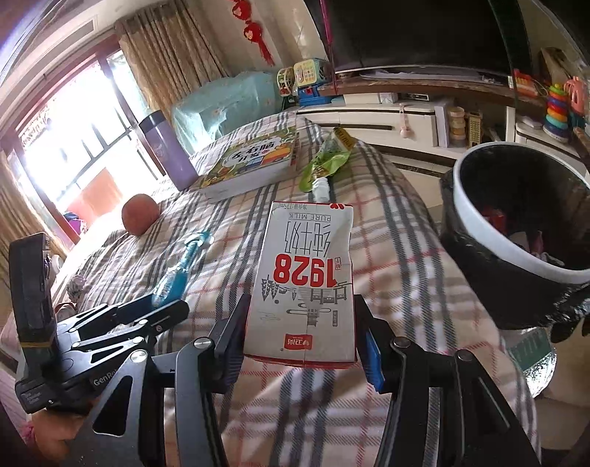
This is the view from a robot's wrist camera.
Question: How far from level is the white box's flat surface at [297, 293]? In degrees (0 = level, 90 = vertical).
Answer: 17°

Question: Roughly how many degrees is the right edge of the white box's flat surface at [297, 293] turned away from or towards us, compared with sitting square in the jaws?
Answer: 4° towards

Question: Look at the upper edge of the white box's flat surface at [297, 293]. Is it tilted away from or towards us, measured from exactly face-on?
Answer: away

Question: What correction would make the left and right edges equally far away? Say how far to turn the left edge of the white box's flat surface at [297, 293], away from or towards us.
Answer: turn it 4° towards us

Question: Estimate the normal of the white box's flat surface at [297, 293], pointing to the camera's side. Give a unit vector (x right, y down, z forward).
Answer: (-0.07, -0.65, -0.76)

